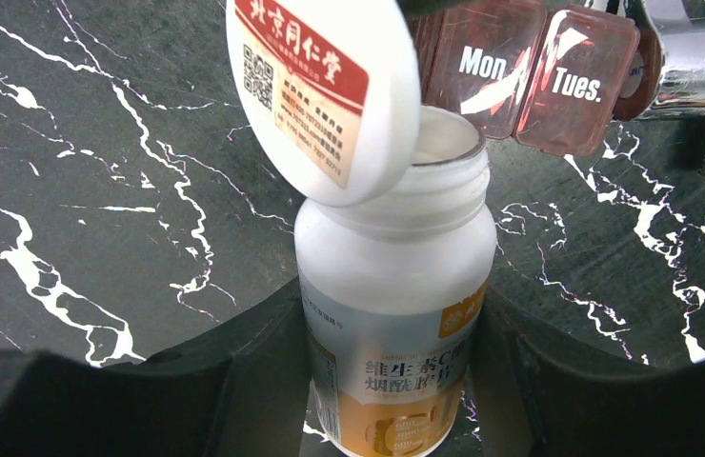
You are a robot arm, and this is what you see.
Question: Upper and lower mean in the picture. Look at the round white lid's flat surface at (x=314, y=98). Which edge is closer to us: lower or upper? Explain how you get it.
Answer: Normal (right, down, forward): (-0.68, 0.46, -0.57)
Result: upper

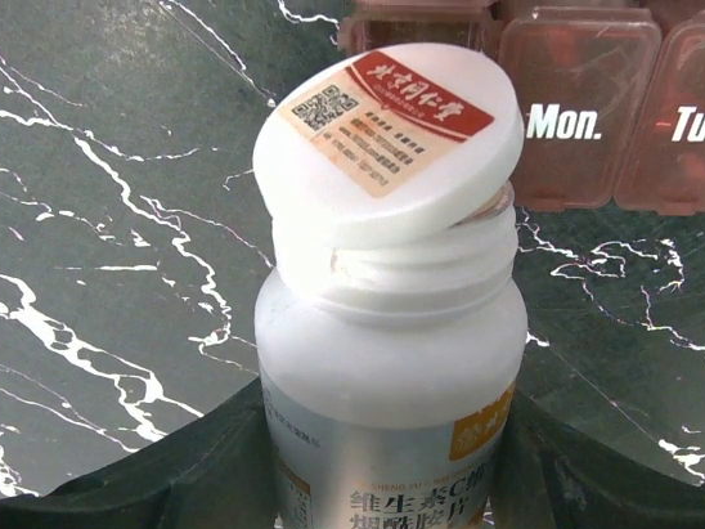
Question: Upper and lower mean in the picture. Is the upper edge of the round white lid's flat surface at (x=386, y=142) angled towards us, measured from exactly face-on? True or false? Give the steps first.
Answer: Normal (right, down, forward): (-0.27, -0.61, -0.75)
Result: false

